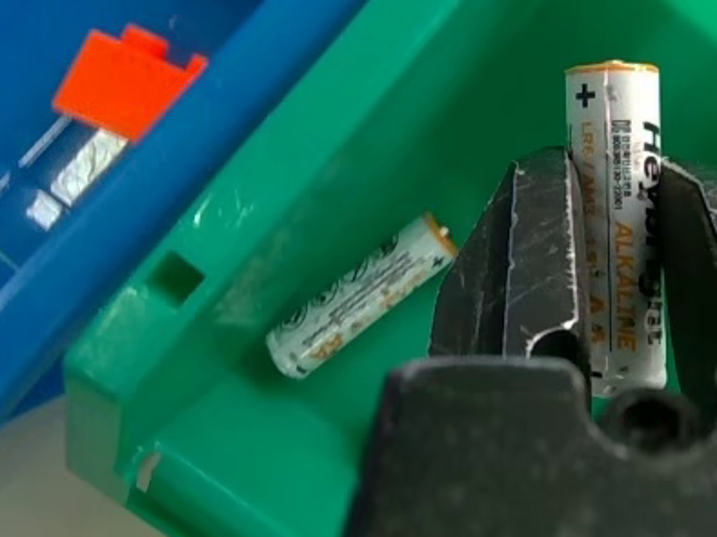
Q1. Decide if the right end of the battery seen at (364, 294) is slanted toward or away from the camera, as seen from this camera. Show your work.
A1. Ends: right (446, 230); left (275, 365)
Axis, left to right (right, down, forward): [0.77, -0.61, -0.19]
Result: toward

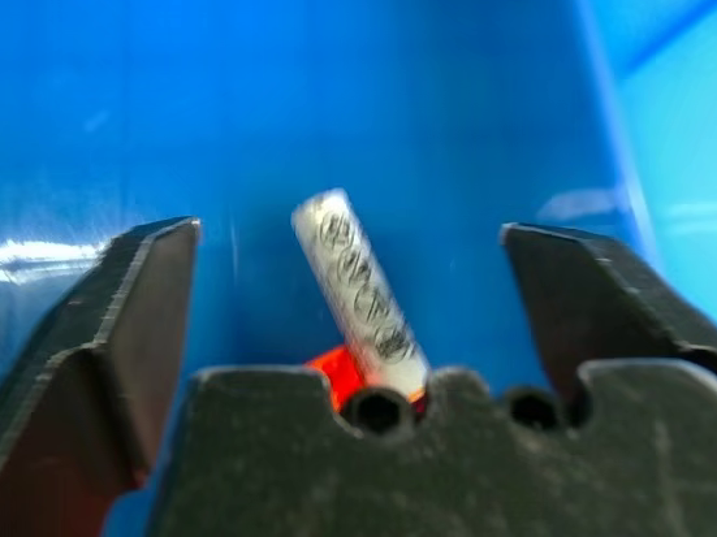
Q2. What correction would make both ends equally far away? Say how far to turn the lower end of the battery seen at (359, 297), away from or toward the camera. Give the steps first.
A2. Ends: lower (410, 402); upper (311, 197)
Axis, upper to lower (right, down, forward): [0.44, 0.89, -0.11]
Result: turn it 4° away from the camera

